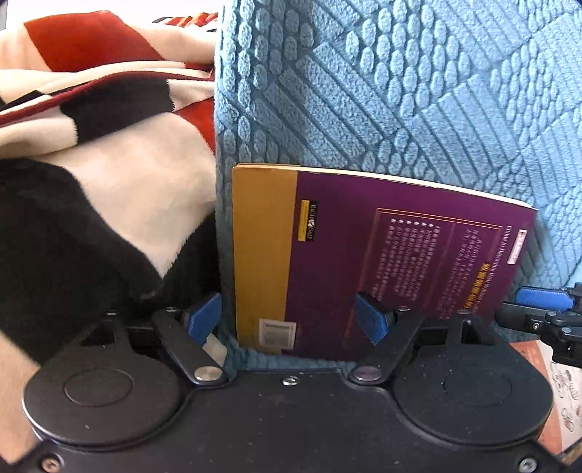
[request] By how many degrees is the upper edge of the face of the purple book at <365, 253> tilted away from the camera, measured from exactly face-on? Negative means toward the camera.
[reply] -30
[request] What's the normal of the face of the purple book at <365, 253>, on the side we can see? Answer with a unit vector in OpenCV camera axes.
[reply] [-0.11, 0.44, -0.89]
